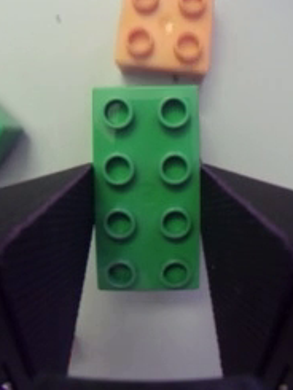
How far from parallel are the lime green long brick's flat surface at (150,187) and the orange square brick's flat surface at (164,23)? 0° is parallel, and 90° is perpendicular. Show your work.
Normal (right, down, forward): [-0.04, 0.15, -0.99]
Other normal: [-0.05, 0.16, -0.99]
Result: 1 deg.
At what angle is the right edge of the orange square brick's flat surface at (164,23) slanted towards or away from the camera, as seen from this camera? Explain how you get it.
Normal (right, down, forward): [-0.05, 0.16, -0.99]
Result: 0 deg.
